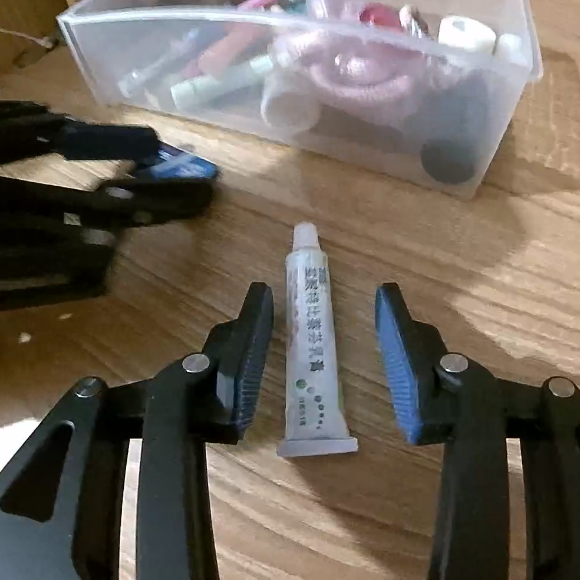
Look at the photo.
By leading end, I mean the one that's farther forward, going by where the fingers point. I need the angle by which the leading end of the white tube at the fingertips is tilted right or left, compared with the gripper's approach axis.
Left by 5°

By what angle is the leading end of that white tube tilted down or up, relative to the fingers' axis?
Up by 35°

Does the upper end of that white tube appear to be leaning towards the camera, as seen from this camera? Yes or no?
No

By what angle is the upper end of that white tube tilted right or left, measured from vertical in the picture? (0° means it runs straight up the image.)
Left by 4°

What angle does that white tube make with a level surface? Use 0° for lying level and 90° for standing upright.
2°

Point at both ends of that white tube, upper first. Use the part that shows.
(303,221) and (319,456)

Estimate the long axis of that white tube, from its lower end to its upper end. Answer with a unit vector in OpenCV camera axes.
x=-0.03, y=-0.89, z=0.45

